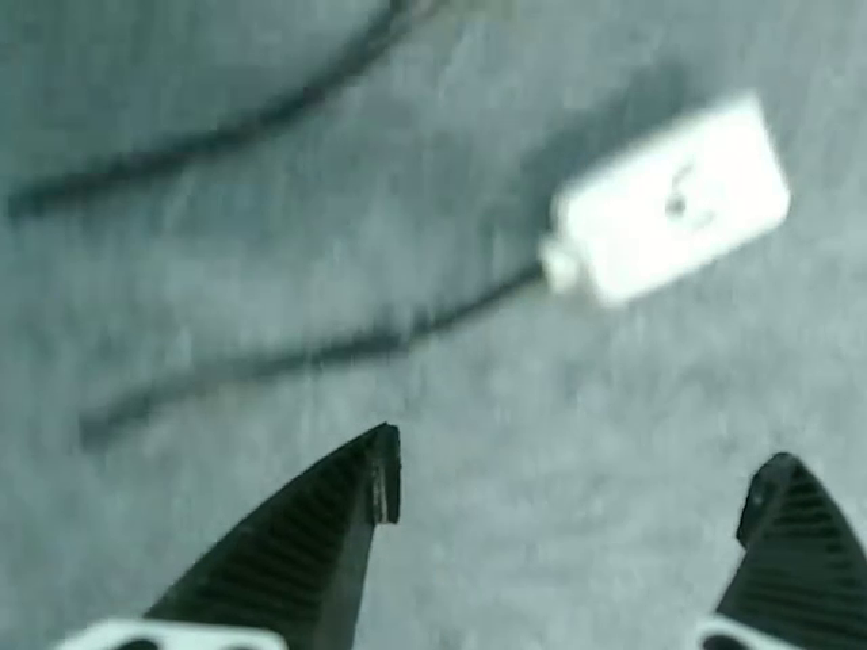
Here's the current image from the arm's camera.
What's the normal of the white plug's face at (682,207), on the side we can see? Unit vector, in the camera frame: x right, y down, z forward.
x=-0.07, y=0.32, z=-0.94
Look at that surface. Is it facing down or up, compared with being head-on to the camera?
down
